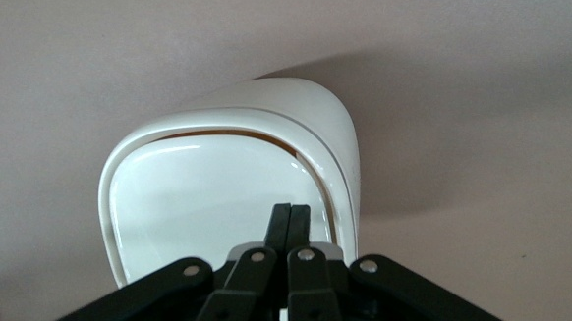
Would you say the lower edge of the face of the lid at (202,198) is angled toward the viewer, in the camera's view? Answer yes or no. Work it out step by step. Normal (right, down, forward): x=-0.24, y=0.37, z=-0.90
Result: no
